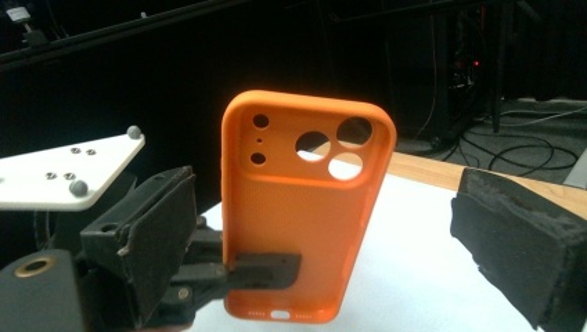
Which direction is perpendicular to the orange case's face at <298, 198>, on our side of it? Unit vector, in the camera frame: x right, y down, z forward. [-0.01, 0.50, -0.87]
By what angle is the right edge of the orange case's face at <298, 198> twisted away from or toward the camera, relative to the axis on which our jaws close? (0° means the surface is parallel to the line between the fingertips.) toward the camera by 1°
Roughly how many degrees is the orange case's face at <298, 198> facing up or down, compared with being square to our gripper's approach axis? down by 12°
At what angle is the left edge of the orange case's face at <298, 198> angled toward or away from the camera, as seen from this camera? 0°
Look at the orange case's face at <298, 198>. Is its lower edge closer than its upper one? no
